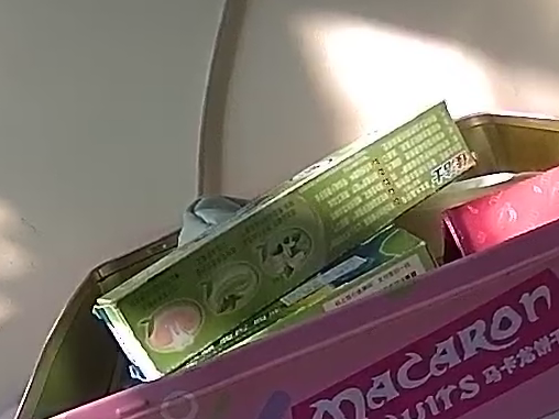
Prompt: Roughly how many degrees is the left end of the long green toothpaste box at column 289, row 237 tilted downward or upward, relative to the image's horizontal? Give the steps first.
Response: Ends: left column 122, row 353; right column 458, row 125
Result: down by 34 deg

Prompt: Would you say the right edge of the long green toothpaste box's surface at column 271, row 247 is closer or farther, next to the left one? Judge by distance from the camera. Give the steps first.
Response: Normal (right, down, forward): [0.39, -0.14, -0.91]
Result: farther

